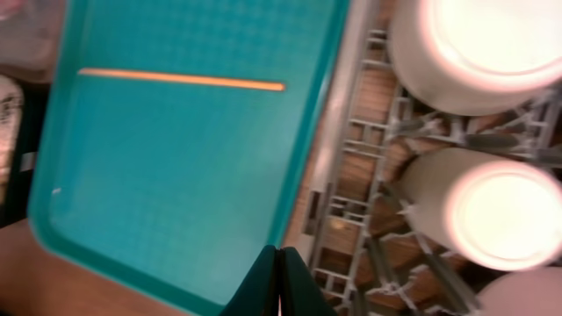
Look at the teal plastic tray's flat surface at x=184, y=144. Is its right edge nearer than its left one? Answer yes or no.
yes

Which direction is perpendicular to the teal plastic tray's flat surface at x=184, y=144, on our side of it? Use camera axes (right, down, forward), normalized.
[-0.21, 0.05, -0.98]

